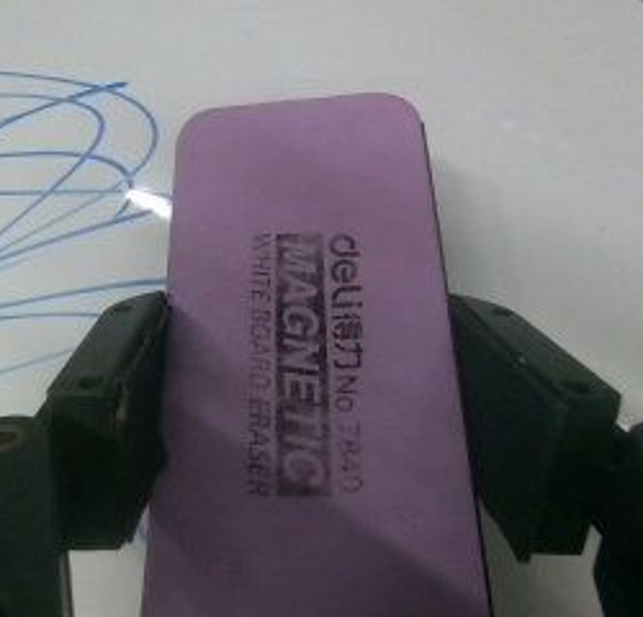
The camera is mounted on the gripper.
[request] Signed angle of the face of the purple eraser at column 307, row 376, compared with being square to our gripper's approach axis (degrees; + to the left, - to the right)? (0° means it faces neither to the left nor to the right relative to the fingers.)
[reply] 10
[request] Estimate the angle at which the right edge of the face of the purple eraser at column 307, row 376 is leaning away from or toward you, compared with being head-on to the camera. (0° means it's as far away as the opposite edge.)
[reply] Toward me by 2°
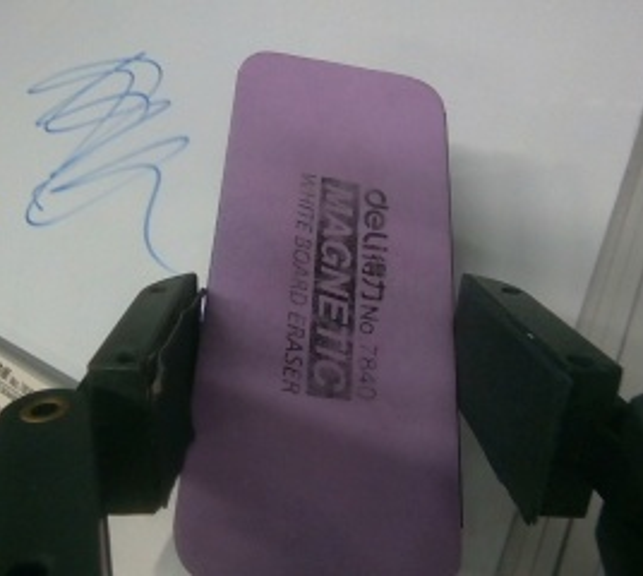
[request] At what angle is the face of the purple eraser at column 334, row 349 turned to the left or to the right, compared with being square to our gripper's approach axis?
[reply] To the right by 2°
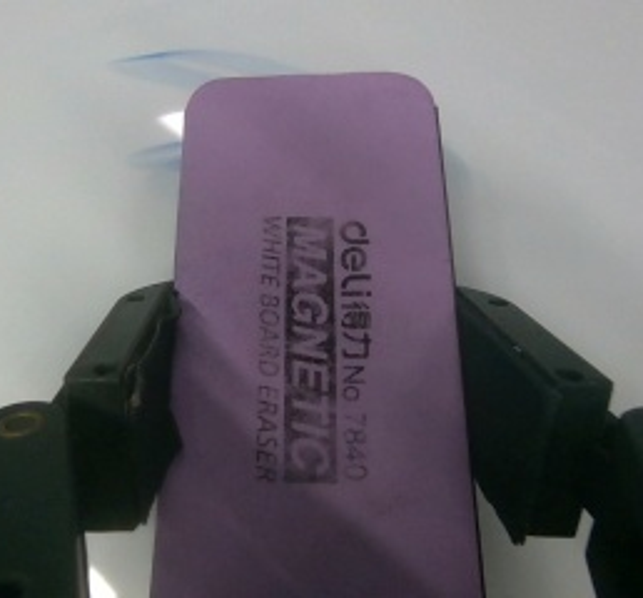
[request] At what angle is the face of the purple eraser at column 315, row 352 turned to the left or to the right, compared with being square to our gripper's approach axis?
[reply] To the left by 6°
